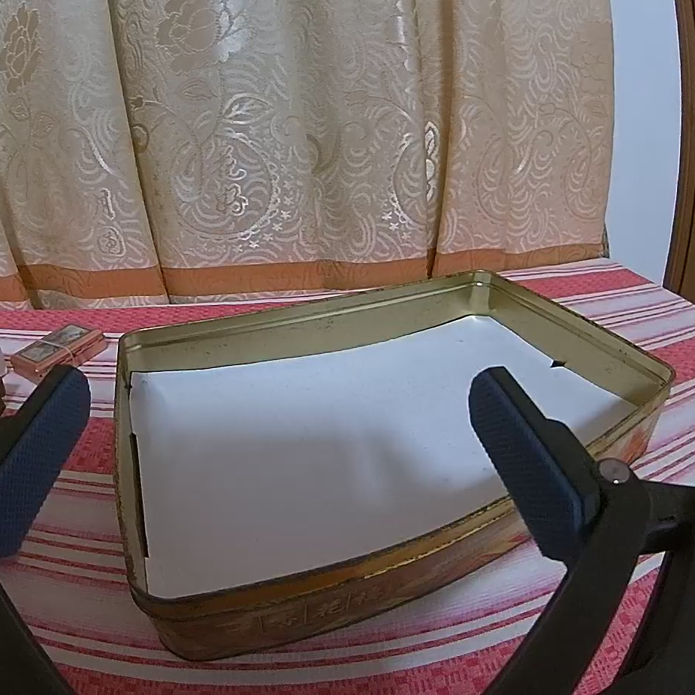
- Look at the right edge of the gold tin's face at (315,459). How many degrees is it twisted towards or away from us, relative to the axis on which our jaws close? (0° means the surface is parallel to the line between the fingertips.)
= 3 degrees towards us
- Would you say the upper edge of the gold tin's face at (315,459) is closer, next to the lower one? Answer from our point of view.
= no
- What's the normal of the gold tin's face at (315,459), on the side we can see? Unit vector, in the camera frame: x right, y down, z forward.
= (0.01, -0.85, -0.53)
